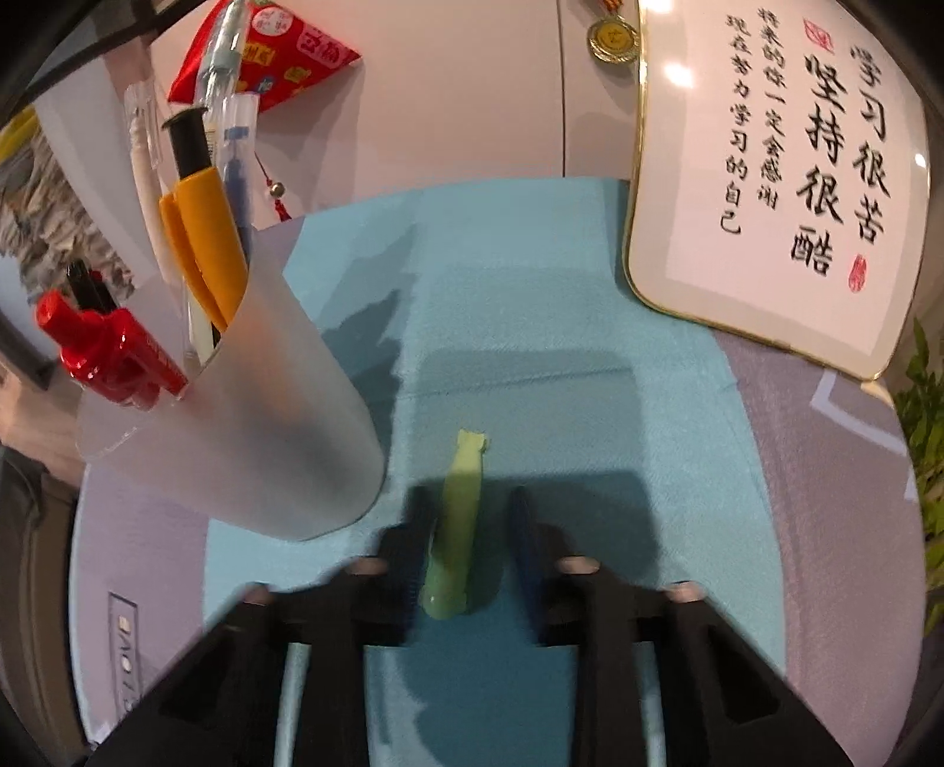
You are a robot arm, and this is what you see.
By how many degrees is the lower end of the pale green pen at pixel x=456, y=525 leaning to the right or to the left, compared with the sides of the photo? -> 10° to the left
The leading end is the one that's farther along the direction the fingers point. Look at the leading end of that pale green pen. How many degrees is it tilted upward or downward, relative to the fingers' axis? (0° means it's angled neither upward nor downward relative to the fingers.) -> 45° upward
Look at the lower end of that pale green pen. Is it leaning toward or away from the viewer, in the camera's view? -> Toward the viewer
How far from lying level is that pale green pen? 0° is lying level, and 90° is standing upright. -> 3°
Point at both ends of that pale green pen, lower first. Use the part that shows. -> x=439, y=620 and x=472, y=430
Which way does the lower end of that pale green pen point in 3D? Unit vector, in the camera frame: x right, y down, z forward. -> (-0.15, 0.82, -0.54)
